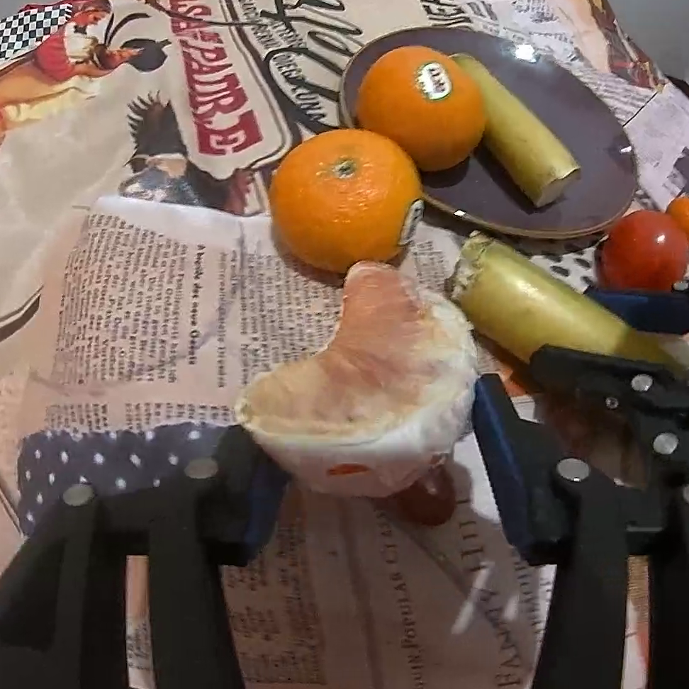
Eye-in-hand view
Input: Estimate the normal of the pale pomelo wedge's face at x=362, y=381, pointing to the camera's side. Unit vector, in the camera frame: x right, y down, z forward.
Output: (0.04, -0.81, -0.59)
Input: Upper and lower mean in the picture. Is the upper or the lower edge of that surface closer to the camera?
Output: lower
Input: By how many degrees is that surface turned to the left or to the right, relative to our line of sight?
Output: 6 deg right
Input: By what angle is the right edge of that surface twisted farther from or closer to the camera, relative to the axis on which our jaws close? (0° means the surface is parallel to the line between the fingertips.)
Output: 5 deg farther
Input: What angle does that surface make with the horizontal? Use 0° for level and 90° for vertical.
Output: 28 deg
